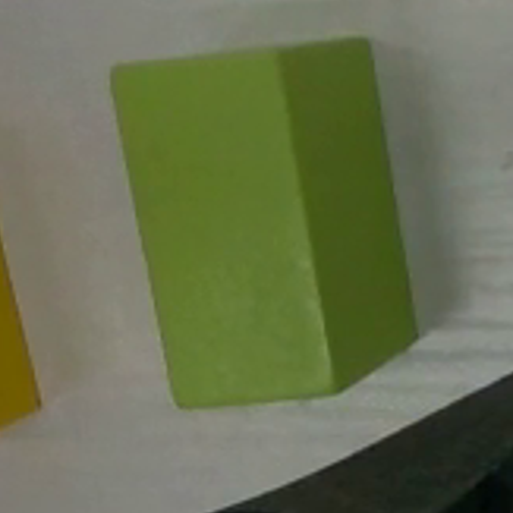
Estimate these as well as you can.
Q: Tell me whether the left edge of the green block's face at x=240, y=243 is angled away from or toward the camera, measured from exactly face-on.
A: Away from the camera
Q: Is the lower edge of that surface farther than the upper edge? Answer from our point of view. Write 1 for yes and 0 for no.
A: 1
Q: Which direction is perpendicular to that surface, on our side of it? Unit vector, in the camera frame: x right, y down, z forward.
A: x=-0.48, y=0.20, z=-0.86
